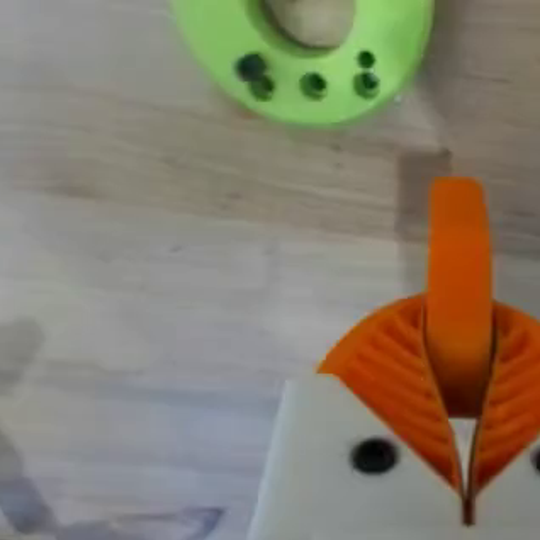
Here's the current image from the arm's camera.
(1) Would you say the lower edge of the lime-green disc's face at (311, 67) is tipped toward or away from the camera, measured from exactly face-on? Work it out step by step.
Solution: Normal (right, down, forward): [-0.24, 0.52, -0.82]
Result: Away
